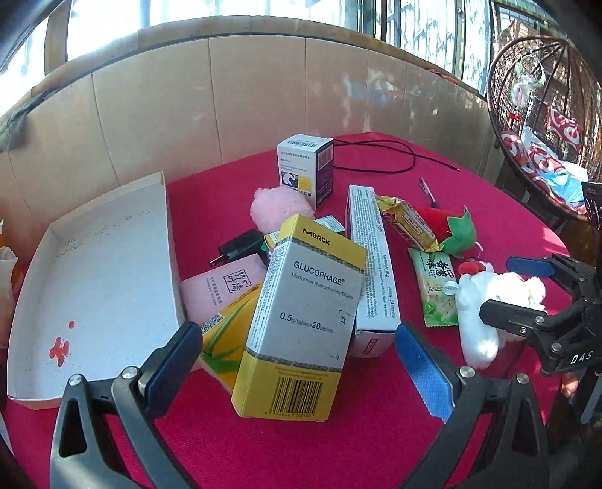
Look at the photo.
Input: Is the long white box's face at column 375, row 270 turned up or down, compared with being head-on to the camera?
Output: up
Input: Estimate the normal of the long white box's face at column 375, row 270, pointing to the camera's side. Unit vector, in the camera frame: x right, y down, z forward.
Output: x=0.00, y=-0.73, z=-0.69
